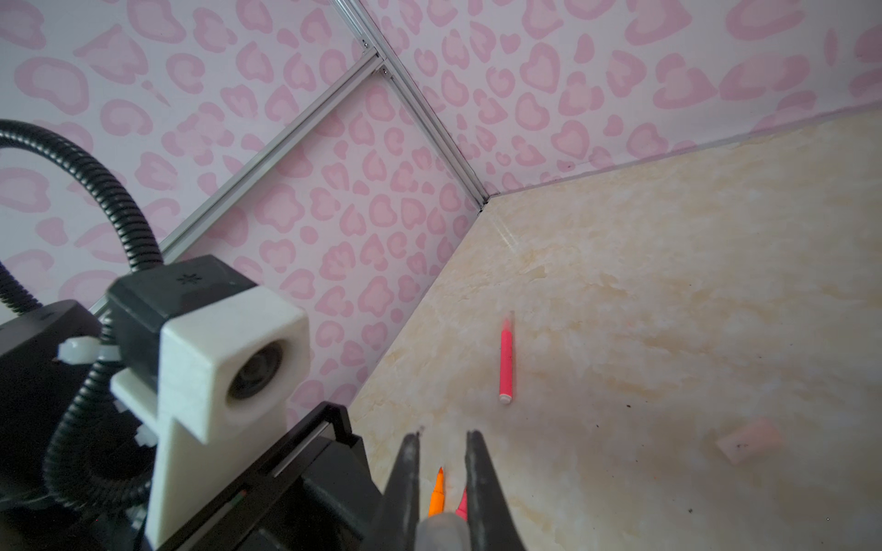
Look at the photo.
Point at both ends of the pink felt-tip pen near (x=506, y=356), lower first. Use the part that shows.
(x=505, y=404) and (x=507, y=311)
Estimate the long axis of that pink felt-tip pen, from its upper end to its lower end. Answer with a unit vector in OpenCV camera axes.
[-0.17, 0.64, -0.75]
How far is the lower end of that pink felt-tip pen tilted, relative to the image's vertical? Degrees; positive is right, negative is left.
-1
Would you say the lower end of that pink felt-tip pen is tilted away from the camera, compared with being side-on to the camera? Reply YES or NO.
NO
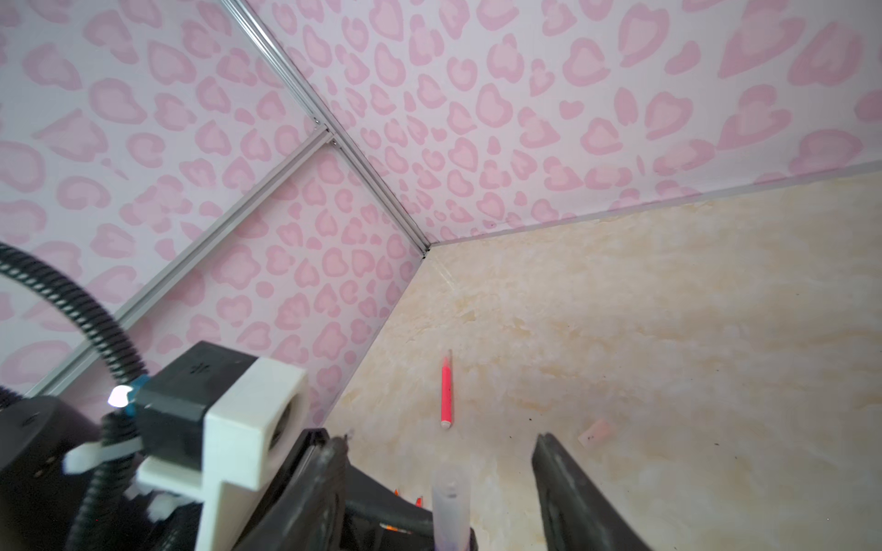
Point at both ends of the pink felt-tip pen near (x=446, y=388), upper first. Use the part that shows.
(x=446, y=350) and (x=446, y=428)
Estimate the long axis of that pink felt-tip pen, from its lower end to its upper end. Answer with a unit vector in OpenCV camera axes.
[0.02, -0.59, 0.81]
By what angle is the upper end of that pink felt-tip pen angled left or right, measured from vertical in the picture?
0 deg.
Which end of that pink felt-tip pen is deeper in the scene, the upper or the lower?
Upper.
